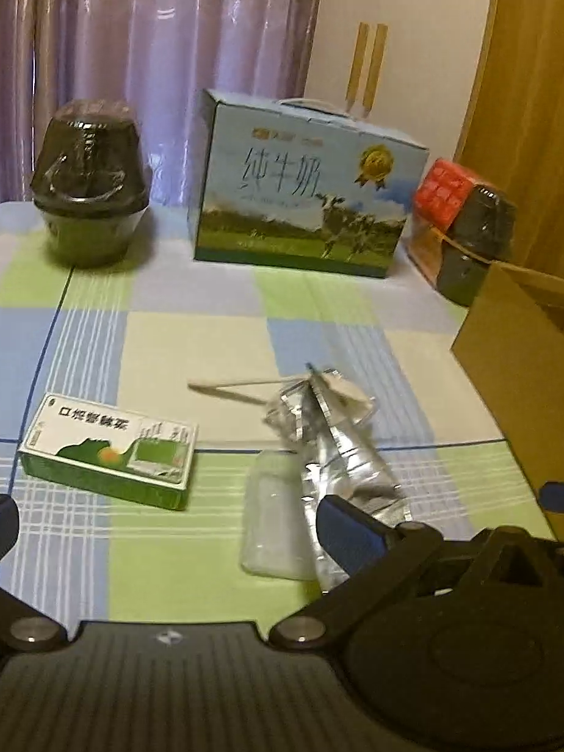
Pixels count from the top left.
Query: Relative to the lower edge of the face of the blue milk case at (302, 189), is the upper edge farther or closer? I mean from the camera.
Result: Closer
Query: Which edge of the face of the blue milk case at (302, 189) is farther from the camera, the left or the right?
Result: The right edge
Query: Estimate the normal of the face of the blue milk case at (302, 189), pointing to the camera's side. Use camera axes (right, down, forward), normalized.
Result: (0.23, 0.69, -0.68)
